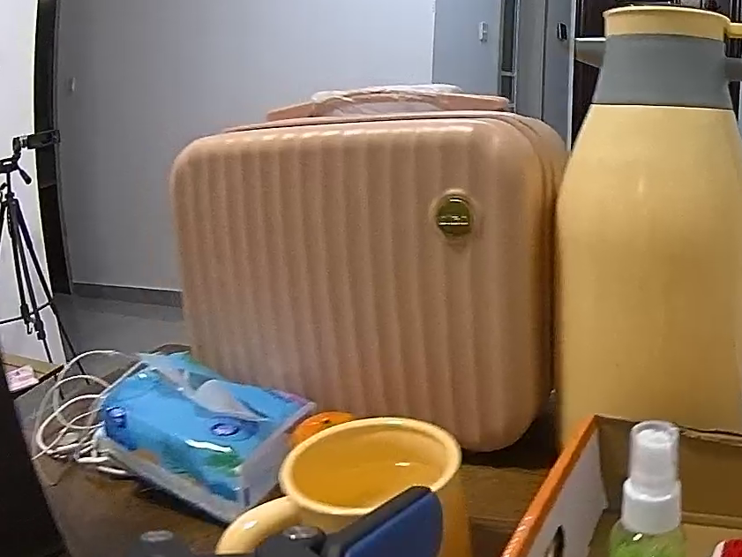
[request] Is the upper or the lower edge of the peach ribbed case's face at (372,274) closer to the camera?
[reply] the upper edge
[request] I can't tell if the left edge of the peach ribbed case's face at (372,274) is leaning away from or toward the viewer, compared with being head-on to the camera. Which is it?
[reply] away
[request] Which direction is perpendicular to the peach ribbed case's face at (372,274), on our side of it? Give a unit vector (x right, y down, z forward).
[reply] [-0.46, 0.25, -0.85]
